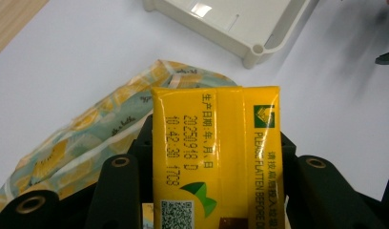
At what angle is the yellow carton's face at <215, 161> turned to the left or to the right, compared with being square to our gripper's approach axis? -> Left by 2°
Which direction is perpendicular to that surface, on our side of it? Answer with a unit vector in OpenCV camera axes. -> x=0.00, y=-0.08, z=-1.00
